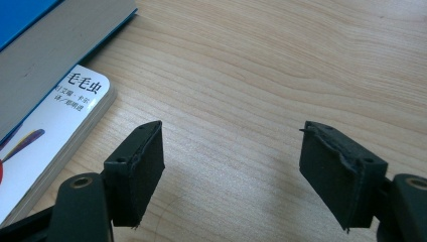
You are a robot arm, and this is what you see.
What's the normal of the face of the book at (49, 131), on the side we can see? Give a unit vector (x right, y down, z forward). x=0.02, y=-0.43, z=-0.90
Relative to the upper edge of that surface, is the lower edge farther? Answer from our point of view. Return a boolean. False
